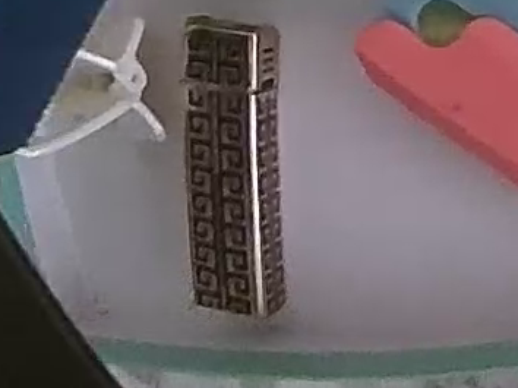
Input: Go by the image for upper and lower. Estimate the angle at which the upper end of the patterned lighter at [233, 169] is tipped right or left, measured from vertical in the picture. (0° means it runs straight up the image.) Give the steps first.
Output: Ends: upper [232, 18]; lower [240, 317]
Result: 1° left
